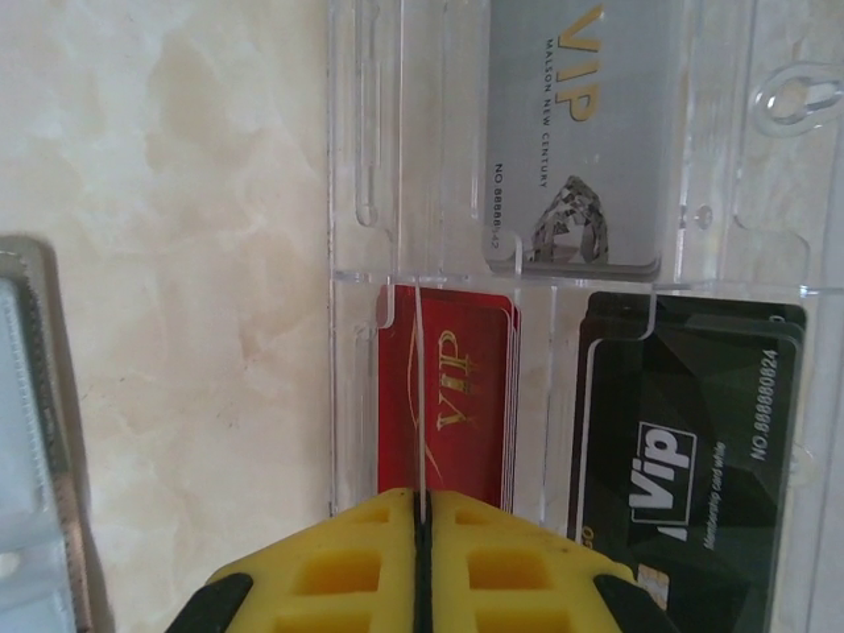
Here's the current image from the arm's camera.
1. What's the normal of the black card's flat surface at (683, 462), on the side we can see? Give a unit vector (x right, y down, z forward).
x=-0.62, y=0.12, z=-0.78
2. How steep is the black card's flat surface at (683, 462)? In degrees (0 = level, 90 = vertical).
69 degrees.
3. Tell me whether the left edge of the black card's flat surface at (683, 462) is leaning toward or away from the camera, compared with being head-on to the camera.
Away.
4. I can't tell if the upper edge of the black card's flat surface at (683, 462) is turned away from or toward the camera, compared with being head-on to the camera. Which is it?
Toward.
